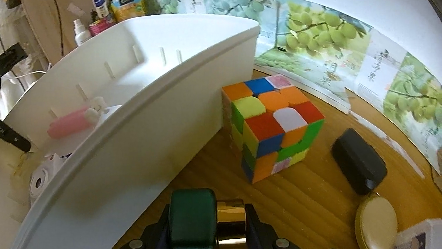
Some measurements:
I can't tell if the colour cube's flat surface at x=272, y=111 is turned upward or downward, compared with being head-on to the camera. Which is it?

upward

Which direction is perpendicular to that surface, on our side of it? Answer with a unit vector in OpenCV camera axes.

x=-0.05, y=-0.67, z=-0.74

